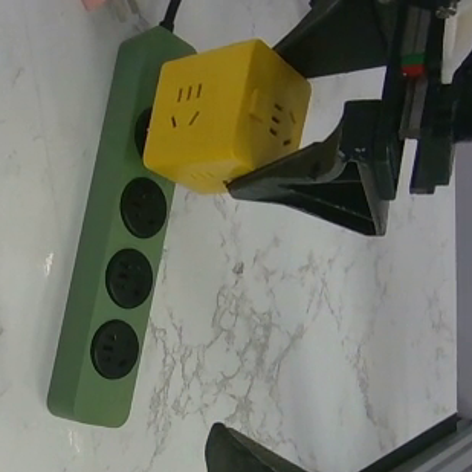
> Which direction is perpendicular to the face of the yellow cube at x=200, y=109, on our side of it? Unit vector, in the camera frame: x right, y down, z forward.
x=-0.52, y=-0.24, z=-0.82
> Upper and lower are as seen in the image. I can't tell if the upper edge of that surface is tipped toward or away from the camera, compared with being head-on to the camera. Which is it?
away from the camera
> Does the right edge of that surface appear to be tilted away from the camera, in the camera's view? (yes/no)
no
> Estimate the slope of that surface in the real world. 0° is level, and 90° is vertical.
82°
